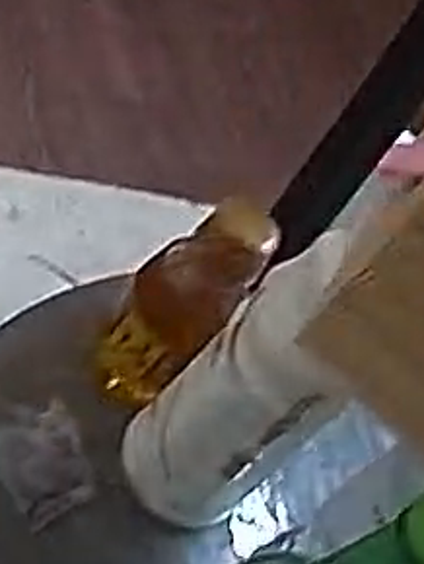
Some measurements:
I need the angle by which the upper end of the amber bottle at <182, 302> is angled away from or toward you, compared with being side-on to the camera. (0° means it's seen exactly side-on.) Toward by 35 degrees
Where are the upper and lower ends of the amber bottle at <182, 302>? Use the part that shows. <260, 209> and <102, 394>
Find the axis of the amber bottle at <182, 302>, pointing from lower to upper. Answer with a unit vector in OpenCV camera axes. x=0.56, y=-0.63, z=-0.54
